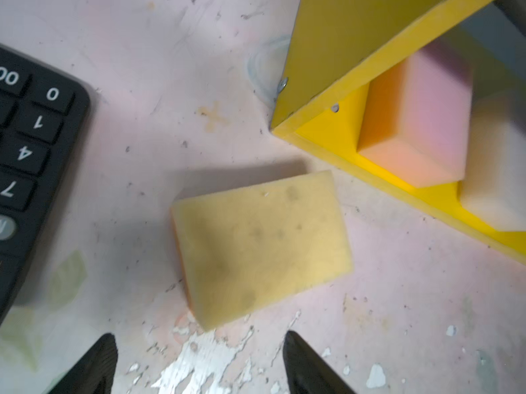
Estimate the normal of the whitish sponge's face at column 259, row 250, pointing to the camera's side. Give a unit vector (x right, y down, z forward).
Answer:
[0.53, -0.14, -0.83]
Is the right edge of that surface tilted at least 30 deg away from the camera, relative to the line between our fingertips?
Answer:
No
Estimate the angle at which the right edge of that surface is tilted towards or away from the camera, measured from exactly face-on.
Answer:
Away from the camera by 32 deg
